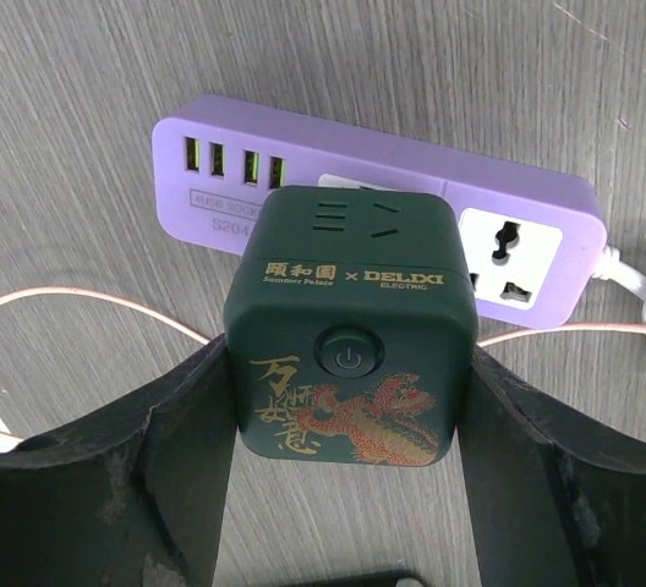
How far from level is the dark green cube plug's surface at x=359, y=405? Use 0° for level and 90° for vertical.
10°

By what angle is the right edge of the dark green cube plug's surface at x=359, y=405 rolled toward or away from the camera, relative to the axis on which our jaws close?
2° toward

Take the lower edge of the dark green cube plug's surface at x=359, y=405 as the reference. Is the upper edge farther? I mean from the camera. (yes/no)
No

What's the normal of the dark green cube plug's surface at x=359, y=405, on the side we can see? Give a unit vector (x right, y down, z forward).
[-0.10, 0.54, -0.84]

